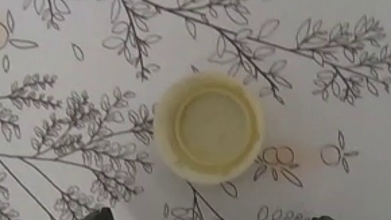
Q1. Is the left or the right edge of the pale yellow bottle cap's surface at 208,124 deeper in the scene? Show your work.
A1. Normal (right, down, forward): [-0.20, 0.01, -0.98]
Result: left

